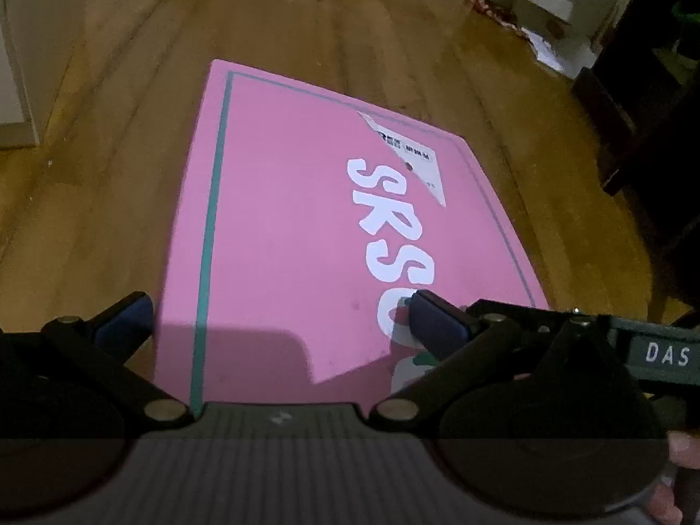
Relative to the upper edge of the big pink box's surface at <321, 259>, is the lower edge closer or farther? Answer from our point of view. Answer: closer
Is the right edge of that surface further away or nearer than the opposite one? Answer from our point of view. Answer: further away
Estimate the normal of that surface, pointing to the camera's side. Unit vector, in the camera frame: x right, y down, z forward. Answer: x=0.43, y=-0.52, z=-0.74
